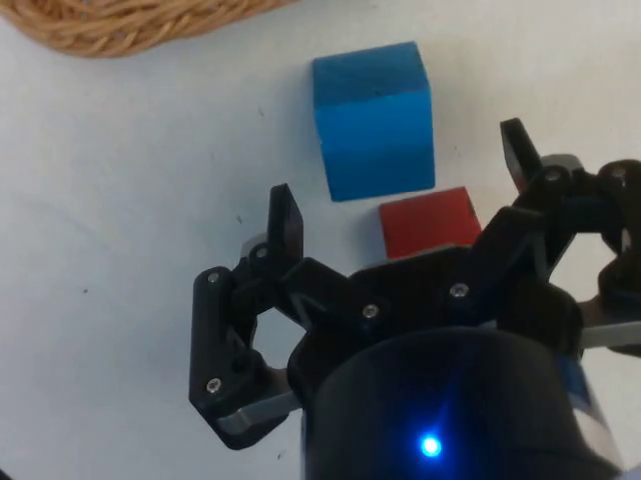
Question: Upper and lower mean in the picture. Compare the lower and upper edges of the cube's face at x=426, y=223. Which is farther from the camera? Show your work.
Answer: Normal (right, down, forward): (-0.22, -0.74, -0.64)
Result: upper

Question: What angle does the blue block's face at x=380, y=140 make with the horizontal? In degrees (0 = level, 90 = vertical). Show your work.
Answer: Normal (right, down, forward): (0.00, 0.66, -0.76)
Up: (0.03, 0.64, -0.77)
Result: 2°

